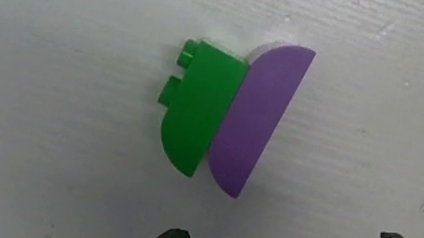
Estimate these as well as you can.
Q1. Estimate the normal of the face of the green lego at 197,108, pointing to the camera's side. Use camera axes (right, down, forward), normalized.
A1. [-0.04, 0.19, -0.98]

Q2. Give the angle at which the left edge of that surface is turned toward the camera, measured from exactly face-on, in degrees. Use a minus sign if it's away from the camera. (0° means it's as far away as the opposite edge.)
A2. -4

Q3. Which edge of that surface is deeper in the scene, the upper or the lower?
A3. lower

